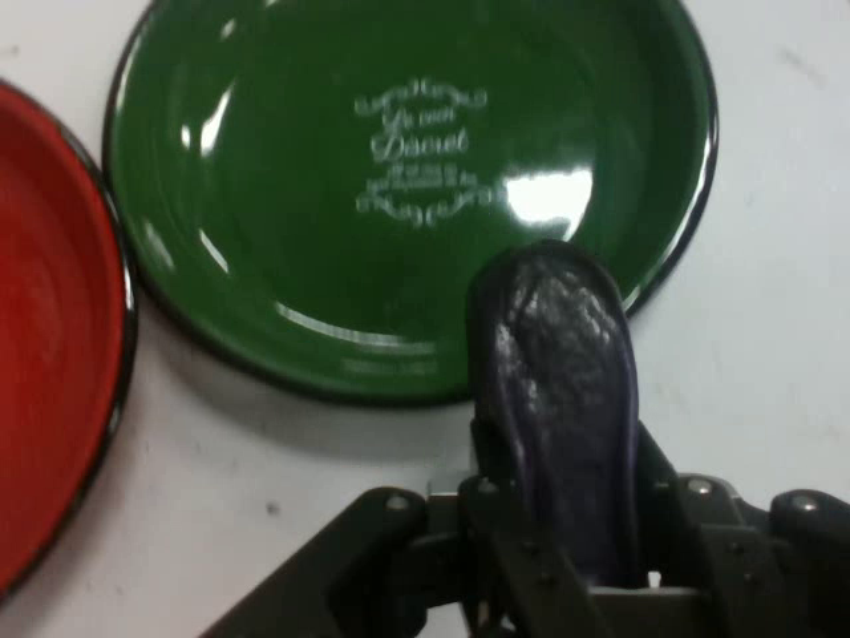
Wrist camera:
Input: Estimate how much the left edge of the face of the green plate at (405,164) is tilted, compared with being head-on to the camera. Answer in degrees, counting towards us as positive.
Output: -4
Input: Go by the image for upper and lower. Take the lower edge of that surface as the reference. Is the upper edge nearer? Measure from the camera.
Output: no
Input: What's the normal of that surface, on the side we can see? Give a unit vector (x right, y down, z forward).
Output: (-0.03, -0.28, -0.96)
